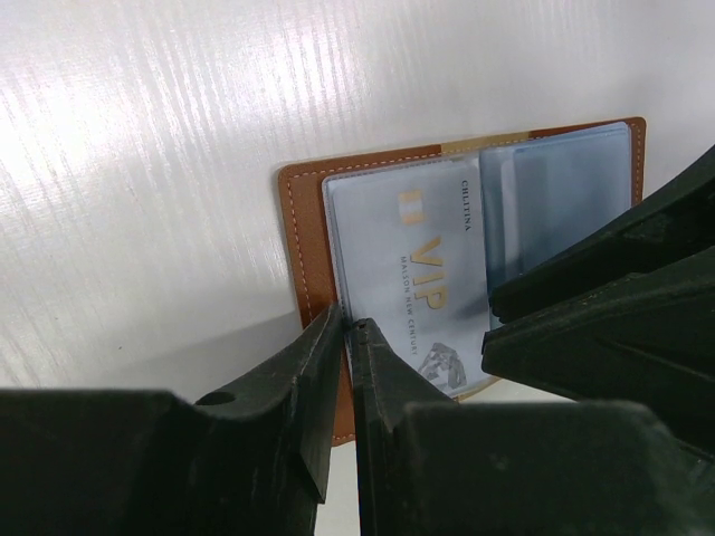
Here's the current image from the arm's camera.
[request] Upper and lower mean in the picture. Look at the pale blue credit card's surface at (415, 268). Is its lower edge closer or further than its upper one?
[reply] further
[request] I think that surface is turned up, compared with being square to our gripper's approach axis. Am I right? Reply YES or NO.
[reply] YES
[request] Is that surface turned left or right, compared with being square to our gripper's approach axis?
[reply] right
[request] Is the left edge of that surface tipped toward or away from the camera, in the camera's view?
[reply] toward the camera
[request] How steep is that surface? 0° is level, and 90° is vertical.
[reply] 4 degrees
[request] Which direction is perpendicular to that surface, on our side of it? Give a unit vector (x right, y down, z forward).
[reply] (0.32, 0.18, -0.93)
